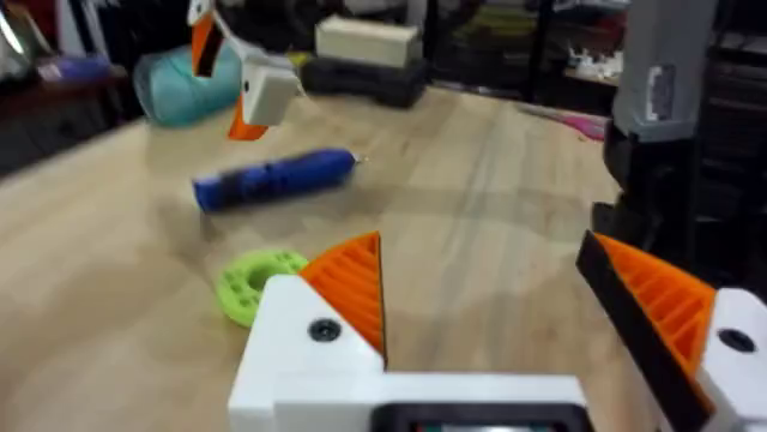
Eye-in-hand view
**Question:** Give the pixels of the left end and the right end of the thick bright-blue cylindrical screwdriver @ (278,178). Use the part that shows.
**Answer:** (196,198) and (355,160)

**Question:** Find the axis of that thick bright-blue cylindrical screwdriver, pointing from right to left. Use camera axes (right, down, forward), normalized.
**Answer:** [-0.85, 0.26, -0.45]

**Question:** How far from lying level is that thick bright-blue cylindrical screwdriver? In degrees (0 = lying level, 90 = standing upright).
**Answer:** 1°.

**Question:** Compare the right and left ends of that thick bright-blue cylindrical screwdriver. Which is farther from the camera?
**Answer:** Right.

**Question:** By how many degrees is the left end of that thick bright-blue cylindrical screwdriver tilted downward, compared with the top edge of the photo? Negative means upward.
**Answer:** 13

